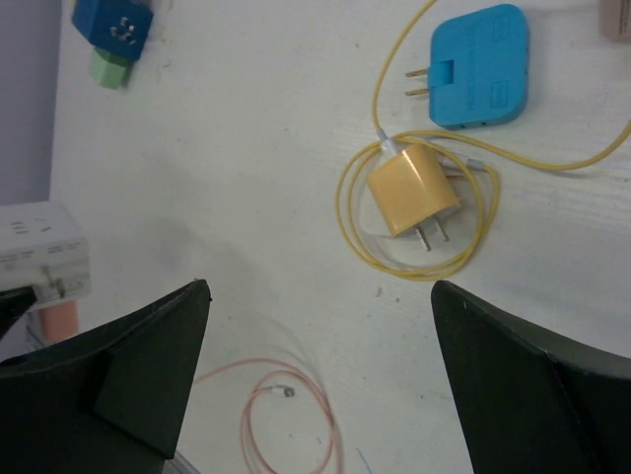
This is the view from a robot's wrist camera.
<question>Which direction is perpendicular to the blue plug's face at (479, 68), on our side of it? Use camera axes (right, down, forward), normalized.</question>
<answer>(-0.62, 0.03, -0.78)</answer>
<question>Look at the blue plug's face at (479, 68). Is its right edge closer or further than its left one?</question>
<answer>closer</answer>
